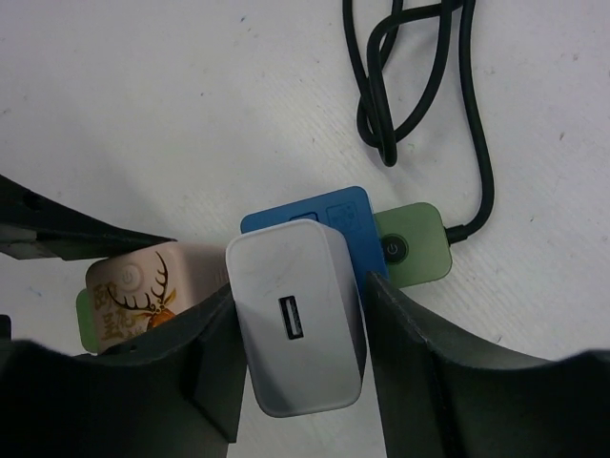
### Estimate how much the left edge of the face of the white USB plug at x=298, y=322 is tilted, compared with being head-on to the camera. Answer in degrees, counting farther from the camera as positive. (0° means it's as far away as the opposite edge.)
7

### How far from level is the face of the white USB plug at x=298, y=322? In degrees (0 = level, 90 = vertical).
8 deg

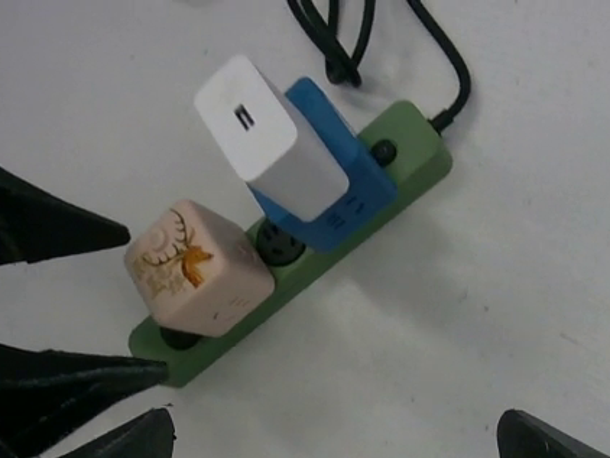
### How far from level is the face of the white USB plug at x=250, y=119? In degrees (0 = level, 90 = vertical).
3 deg

